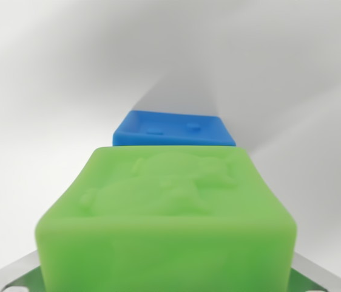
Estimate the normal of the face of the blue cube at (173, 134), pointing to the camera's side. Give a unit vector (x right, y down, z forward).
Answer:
x=0.06, y=-0.96, z=-0.28
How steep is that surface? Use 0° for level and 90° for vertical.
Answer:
89 degrees
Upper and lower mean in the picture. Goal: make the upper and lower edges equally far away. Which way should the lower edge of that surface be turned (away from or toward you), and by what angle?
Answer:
turn it away from me by 76 degrees
